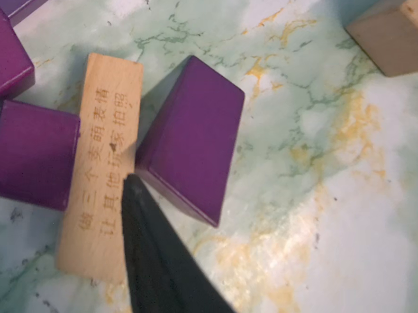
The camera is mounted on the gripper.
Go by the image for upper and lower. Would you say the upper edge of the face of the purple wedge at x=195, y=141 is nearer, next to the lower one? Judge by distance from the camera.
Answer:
no
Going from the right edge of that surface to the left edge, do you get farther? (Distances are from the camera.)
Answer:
no
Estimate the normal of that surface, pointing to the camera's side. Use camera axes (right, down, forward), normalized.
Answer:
[0.55, -0.29, -0.78]
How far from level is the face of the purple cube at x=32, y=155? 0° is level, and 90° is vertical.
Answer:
0°
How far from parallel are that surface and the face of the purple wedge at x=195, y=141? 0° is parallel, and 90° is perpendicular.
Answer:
17°
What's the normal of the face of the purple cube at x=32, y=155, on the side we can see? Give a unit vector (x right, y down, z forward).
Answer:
[0.46, -0.03, -0.89]
